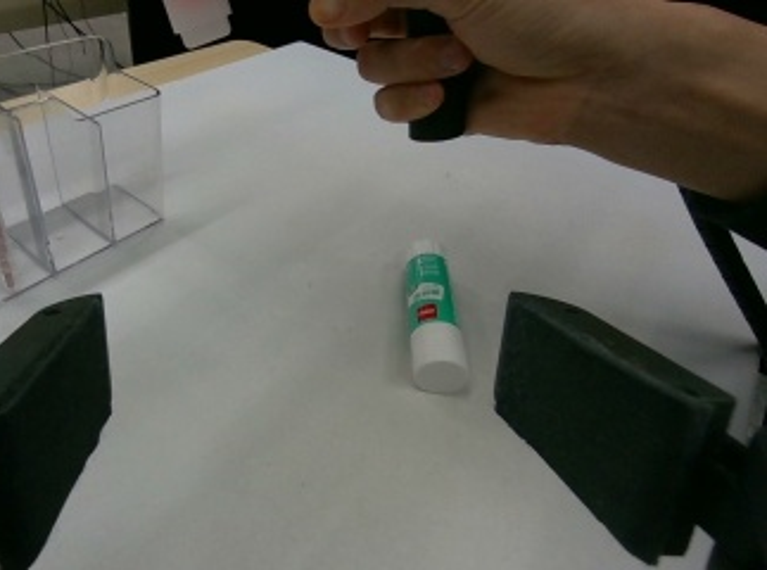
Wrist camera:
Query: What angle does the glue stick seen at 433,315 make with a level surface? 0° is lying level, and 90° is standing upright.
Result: 1°
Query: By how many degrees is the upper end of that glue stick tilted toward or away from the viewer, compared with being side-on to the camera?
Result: 44° away
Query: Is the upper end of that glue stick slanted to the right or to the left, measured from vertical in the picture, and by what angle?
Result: 10° left
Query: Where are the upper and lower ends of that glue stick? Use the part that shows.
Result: 420,240 and 446,392
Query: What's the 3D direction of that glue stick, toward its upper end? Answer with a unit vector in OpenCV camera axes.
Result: [-0.05, -0.68, 0.73]
